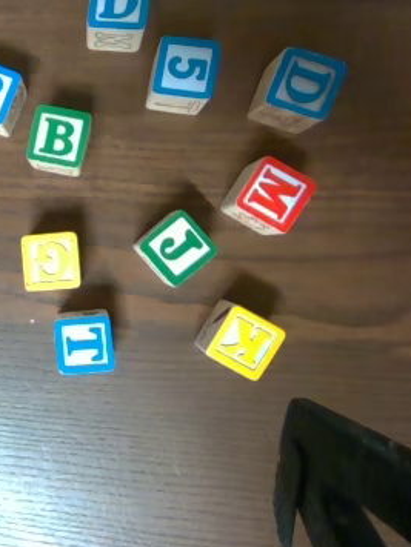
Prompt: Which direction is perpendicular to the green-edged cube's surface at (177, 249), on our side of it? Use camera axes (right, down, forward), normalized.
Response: x=0.19, y=0.05, z=-0.98

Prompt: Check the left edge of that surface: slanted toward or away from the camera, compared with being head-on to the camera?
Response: toward

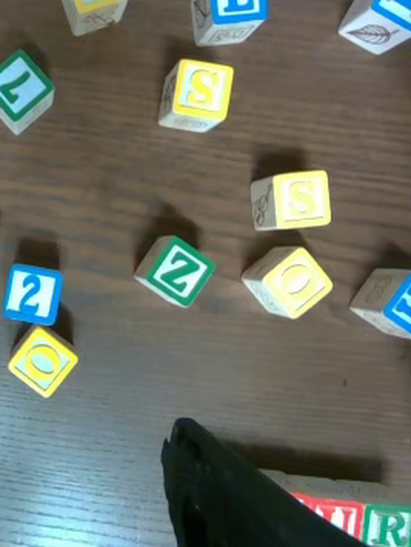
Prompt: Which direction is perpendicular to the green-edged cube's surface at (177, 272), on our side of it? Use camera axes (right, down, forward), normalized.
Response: x=0.33, y=0.05, z=-0.94

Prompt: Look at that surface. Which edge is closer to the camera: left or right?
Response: left

